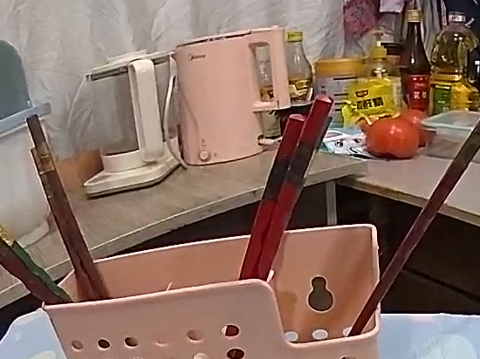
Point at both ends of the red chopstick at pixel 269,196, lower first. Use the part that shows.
244,279 and 298,114
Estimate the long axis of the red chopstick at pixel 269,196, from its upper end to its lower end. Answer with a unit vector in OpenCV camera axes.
[-0.24, 0.92, 0.32]
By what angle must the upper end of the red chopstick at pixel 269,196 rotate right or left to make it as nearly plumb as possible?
turn it 24 degrees left
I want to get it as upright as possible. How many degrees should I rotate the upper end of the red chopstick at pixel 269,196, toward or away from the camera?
turn it 5 degrees away from the camera
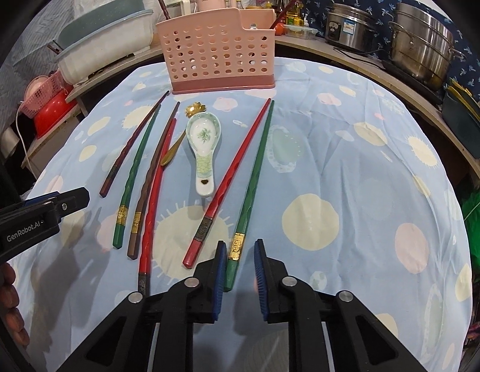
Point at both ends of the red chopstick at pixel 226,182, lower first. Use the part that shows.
186,268 and 270,98
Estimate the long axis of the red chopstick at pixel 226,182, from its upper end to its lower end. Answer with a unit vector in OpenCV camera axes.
[-0.33, 0.76, -0.56]
